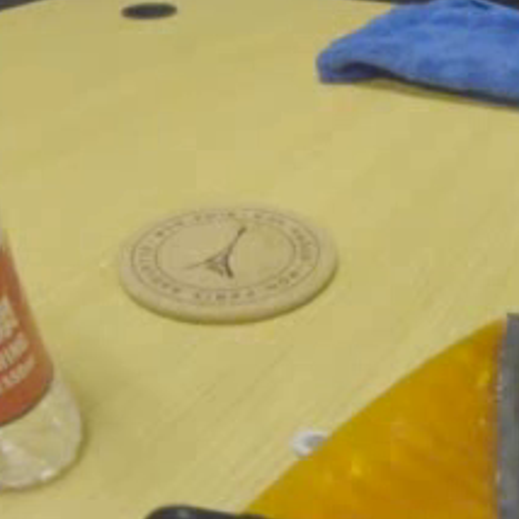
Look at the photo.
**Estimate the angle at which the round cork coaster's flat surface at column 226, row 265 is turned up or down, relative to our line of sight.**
up by 55 degrees

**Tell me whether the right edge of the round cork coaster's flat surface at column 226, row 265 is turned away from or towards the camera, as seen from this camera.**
towards

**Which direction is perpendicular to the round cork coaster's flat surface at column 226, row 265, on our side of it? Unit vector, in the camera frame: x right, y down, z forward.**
(-0.11, -0.82, -0.56)

